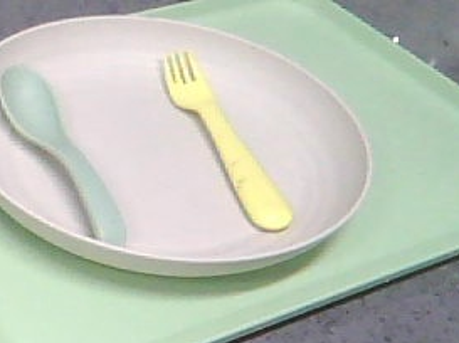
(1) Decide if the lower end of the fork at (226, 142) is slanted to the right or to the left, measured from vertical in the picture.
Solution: right
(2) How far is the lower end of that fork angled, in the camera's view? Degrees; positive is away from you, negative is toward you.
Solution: -47
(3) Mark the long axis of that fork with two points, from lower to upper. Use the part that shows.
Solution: (281, 229) and (170, 54)
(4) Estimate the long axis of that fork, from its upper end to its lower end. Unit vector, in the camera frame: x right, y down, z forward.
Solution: (0.37, 0.60, -0.71)
